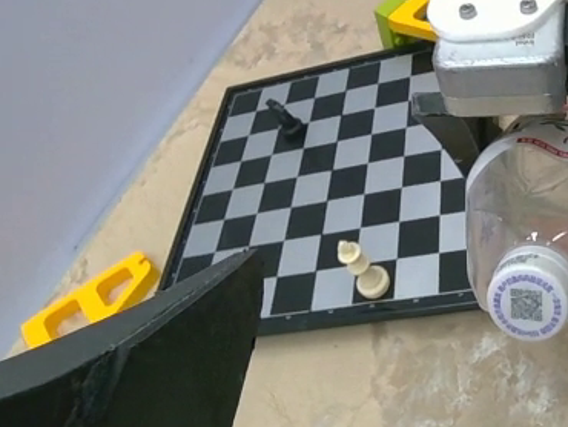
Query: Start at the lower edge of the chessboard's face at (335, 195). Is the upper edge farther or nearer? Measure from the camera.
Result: Farther
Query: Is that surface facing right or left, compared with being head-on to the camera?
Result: Left
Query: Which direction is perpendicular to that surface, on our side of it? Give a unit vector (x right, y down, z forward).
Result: x=-0.48, y=-0.55, z=-0.68
